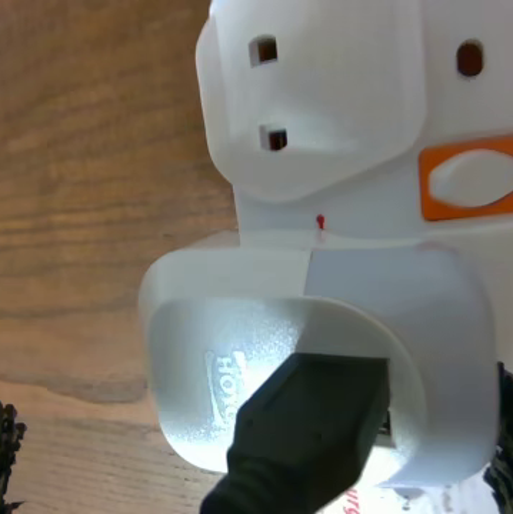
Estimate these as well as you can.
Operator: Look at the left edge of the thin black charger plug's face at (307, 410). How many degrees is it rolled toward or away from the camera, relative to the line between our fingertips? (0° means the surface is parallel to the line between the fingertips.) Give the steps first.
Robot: Normal (right, down, forward): (-0.08, -0.97, -0.22)
Line between the fingertips: (1.00, 0.01, 0.06)
Result: away by 5°
